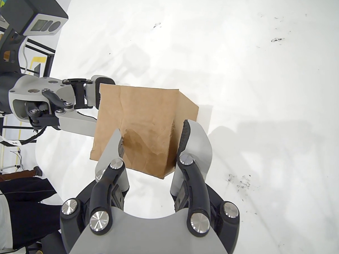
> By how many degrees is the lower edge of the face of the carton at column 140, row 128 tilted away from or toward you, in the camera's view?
Toward by 1°
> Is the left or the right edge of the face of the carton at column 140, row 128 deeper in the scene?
Left
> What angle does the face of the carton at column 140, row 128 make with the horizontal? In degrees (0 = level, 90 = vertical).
11°
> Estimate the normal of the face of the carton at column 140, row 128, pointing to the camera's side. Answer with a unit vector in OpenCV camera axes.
x=-0.26, y=-0.03, z=-0.97
